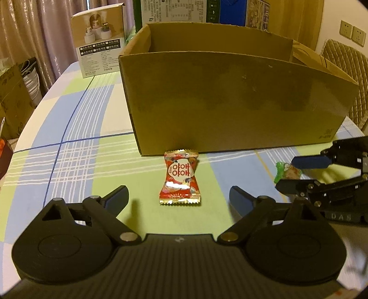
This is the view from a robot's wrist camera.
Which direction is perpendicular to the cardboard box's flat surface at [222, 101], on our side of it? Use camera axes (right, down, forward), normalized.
(0.08, 0.76, -0.64)
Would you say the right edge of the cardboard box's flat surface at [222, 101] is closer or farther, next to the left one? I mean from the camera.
Farther
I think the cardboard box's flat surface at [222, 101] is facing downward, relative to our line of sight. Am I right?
Yes
